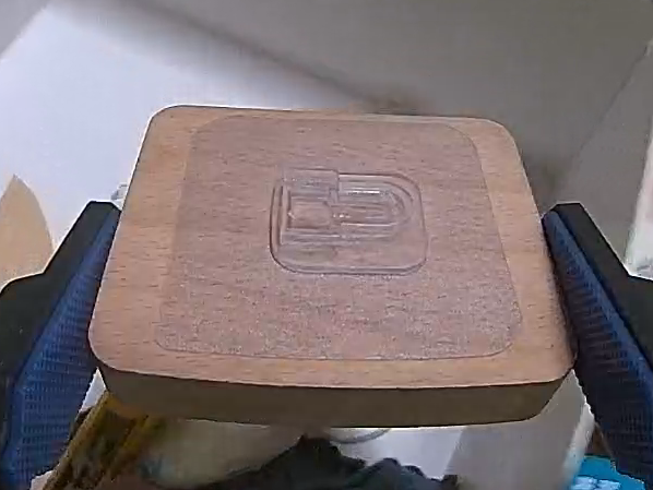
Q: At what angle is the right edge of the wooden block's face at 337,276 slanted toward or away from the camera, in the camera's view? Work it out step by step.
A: Normal (right, down, forward): (0.06, -0.58, -0.81)
Result: away by 5 deg
